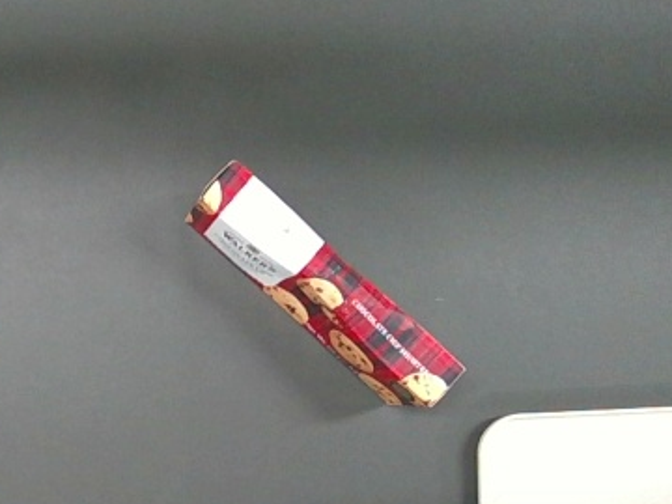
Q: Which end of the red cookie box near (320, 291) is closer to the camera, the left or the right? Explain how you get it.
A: Ends: right (438, 401); left (208, 186)
Axis, left to right (right, down, forward): [0.71, 0.69, 0.11]
Result: The left end
